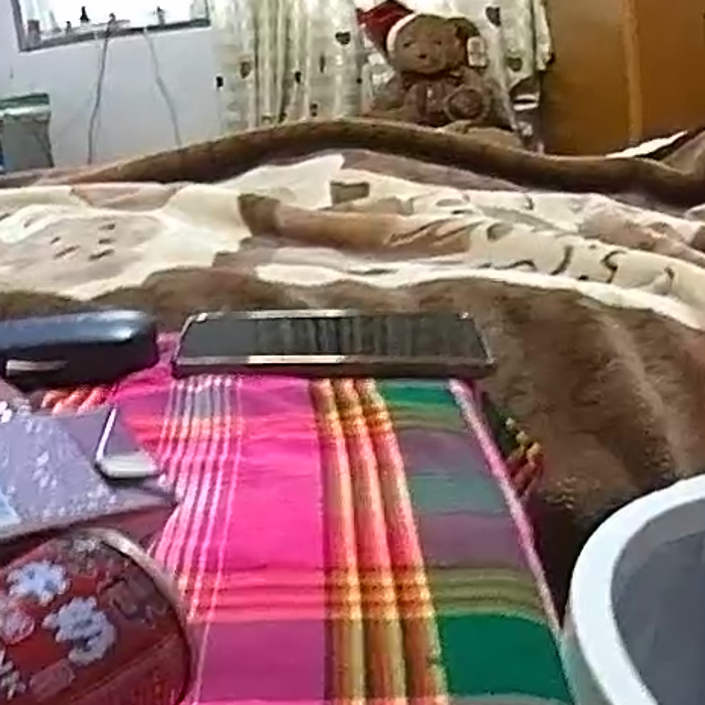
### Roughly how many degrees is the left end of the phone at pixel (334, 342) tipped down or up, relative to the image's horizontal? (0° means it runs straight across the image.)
1° up

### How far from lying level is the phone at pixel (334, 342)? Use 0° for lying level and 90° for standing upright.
0°

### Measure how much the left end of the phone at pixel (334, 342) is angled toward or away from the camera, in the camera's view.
3° away from the camera

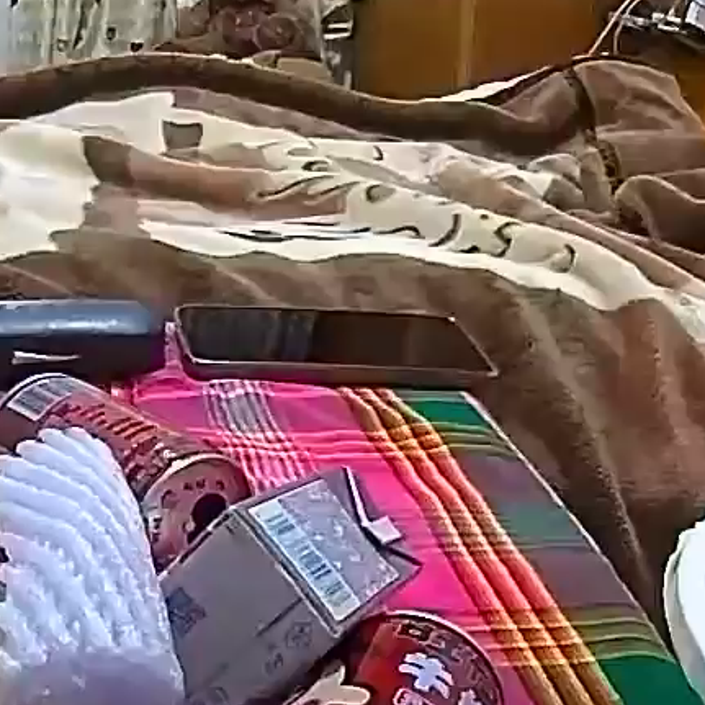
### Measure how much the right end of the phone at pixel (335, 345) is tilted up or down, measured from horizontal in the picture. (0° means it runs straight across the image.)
3° down

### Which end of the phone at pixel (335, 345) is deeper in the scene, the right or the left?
The right end

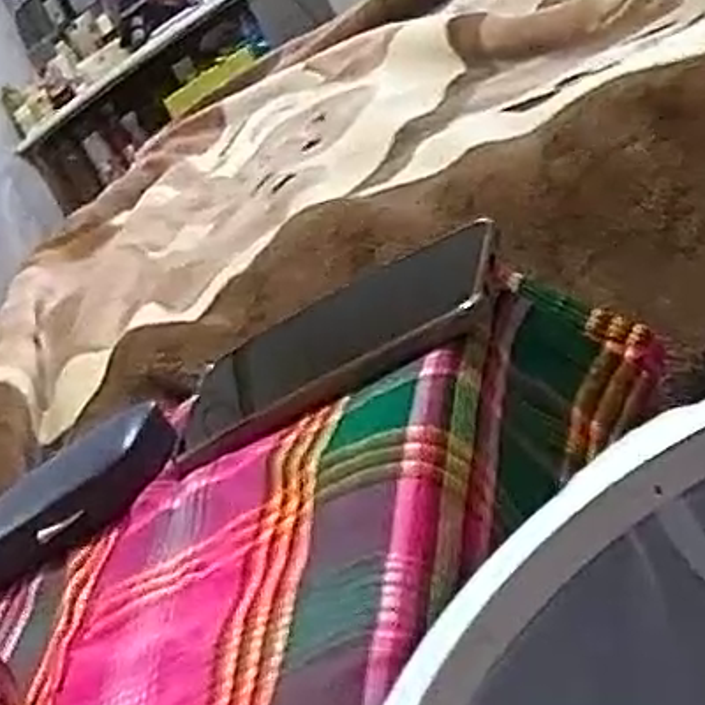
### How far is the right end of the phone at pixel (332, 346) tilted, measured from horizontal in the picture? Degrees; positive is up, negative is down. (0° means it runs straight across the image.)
29

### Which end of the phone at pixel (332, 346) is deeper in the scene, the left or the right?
The left end

